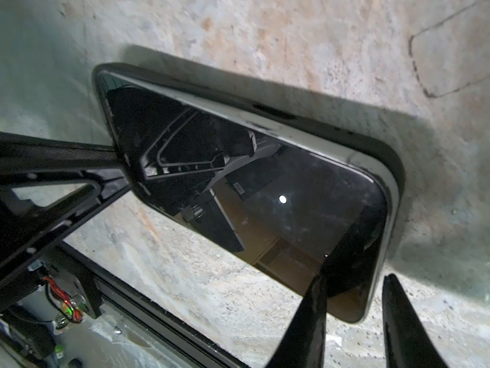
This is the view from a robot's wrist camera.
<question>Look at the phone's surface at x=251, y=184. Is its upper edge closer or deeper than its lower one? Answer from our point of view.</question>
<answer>Closer.</answer>
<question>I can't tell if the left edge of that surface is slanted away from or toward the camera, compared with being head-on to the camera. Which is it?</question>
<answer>Away from the camera.</answer>
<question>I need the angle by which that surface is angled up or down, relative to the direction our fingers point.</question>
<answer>Up by 2 deg.</answer>
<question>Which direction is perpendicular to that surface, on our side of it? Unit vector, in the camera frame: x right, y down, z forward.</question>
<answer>x=-0.67, y=0.48, z=-0.57</answer>
